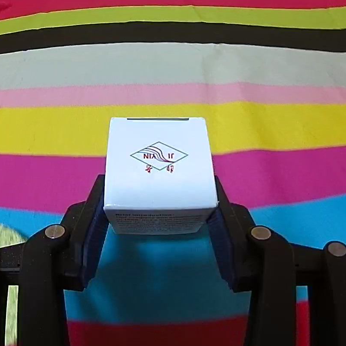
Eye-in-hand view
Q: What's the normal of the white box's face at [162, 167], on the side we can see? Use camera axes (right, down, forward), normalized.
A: [0.07, -0.37, -0.93]
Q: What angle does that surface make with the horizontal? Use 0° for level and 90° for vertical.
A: 5 degrees
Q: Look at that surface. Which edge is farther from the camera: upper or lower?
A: The upper edge
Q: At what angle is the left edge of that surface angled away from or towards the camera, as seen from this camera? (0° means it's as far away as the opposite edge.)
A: 2 degrees towards the camera
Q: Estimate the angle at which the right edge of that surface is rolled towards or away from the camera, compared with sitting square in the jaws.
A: 1 degree away from the camera
